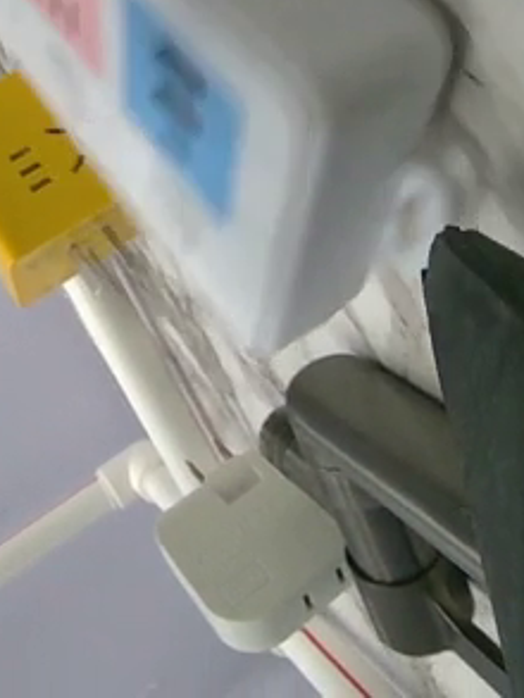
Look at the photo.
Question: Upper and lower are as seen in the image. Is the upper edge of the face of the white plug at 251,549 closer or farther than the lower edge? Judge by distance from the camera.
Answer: Farther.

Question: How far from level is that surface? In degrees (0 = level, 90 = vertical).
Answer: 88 degrees.

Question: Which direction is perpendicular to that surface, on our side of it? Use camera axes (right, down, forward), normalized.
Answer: [-0.22, -0.70, -0.68]

